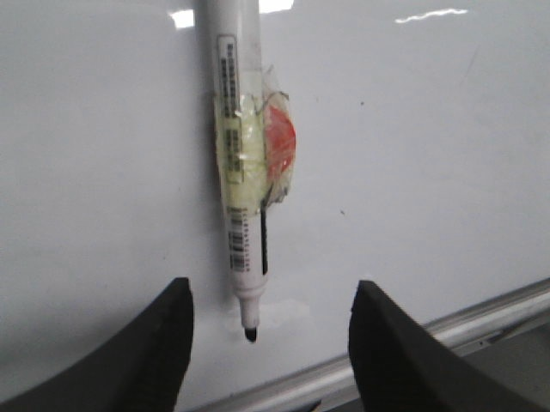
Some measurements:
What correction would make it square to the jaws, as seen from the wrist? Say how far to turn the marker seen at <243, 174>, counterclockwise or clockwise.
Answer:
turn it 4° CW
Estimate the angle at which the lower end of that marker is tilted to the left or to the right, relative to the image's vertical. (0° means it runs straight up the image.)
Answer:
3° right
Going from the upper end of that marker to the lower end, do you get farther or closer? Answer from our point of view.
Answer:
farther
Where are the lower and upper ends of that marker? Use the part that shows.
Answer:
<252, 342> and <234, 0>
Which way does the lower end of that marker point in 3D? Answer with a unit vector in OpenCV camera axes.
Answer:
x=0.03, y=0.94, z=0.35
